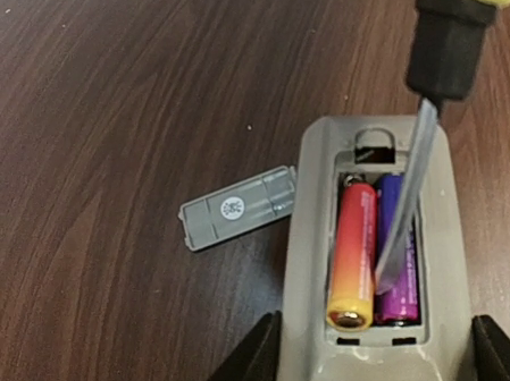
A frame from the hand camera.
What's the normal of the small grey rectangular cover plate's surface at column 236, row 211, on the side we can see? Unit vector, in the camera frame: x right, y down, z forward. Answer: x=-0.25, y=-0.43, z=-0.87
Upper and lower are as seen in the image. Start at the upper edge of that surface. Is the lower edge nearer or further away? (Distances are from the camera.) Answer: Nearer
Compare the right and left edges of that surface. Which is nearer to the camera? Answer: Right
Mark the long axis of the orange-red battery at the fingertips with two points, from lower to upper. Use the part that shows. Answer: column 348, row 330 and column 358, row 178
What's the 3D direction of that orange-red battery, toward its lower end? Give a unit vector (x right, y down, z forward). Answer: x=-0.25, y=0.70, z=-0.67
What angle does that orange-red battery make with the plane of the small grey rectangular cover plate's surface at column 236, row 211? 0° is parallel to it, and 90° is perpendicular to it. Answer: 20°
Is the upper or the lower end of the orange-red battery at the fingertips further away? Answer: Upper
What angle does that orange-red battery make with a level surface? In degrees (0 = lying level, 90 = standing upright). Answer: 21°
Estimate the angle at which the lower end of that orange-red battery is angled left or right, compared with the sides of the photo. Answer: Left by 4°
